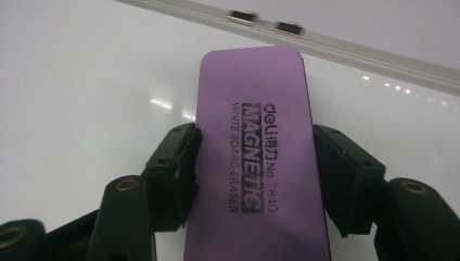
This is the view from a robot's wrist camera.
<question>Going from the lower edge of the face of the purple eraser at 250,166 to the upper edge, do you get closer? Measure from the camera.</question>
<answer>No</answer>
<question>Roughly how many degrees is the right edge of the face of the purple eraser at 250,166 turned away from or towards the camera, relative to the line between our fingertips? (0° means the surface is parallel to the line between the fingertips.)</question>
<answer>7° towards</answer>
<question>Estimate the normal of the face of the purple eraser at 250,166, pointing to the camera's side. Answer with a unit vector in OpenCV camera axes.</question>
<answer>[-0.11, -0.36, -0.93]</answer>
